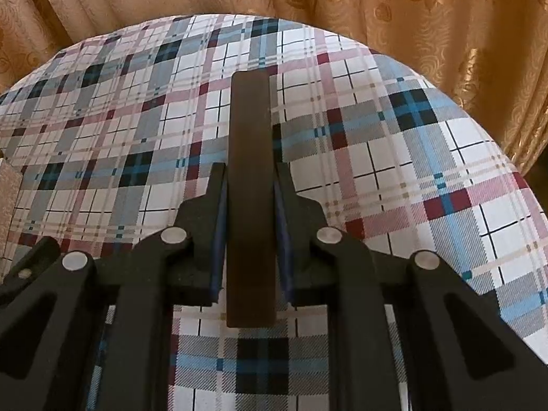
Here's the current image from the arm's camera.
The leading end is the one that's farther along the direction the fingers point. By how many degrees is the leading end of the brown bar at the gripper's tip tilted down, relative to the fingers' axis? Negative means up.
-44
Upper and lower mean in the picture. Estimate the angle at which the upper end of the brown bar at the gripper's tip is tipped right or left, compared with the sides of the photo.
left by 1°
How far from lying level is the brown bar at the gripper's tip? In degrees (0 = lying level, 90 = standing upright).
13°
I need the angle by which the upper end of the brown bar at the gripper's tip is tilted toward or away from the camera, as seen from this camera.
away from the camera by 14°
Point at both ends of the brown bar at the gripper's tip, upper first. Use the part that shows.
[248, 69] and [252, 328]
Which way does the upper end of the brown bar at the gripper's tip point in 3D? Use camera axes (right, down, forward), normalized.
x=-0.04, y=-0.98, z=0.19
